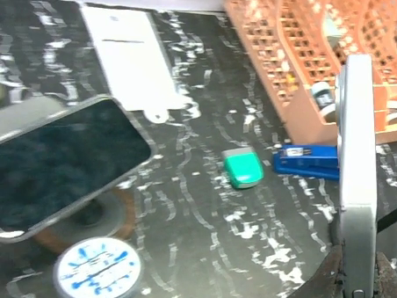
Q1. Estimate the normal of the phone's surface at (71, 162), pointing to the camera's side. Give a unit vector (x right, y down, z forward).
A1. x=0.43, y=-0.24, z=-0.87

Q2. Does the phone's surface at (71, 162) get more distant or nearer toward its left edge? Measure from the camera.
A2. nearer

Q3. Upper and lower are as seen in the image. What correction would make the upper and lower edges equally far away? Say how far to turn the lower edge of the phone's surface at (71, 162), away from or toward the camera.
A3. turn it 13° away from the camera

